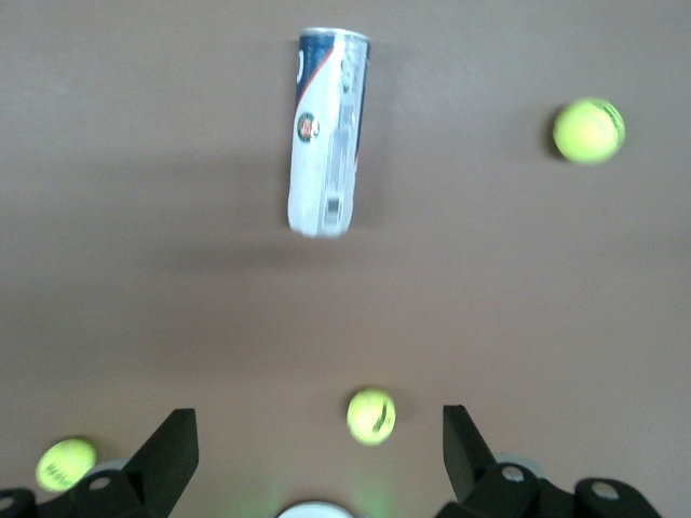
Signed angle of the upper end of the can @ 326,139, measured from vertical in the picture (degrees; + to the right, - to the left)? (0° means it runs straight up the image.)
3
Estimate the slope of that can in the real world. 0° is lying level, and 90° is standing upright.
0 degrees
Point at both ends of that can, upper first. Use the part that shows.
331,28 and 321,237
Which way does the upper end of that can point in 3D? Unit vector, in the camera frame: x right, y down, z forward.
x=0.06, y=-0.94, z=-0.32
